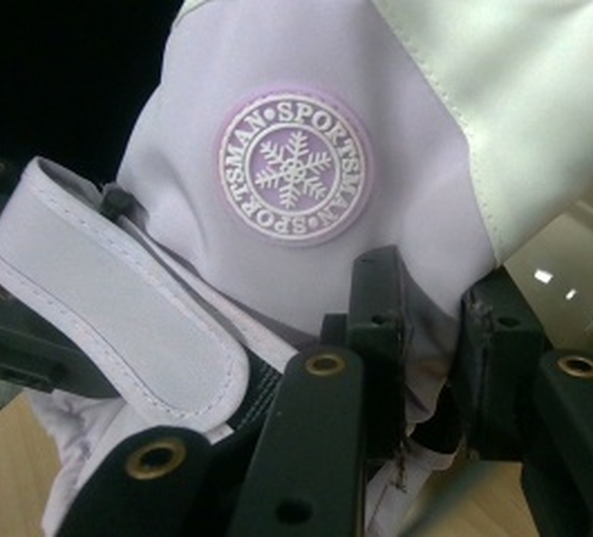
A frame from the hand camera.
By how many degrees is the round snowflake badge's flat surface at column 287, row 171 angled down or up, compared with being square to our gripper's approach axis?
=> Down by 3°.
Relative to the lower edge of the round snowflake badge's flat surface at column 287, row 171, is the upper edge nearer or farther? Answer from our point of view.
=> Nearer.
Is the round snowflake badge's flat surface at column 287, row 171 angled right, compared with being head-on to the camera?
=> Nope.
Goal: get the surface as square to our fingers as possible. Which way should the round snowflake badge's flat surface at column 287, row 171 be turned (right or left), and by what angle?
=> Turn it right by 7°.
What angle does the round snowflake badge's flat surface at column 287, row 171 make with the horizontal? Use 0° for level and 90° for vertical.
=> 50°.
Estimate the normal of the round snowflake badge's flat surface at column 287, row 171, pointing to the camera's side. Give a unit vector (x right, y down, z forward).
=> (-0.26, 0.36, -0.90)
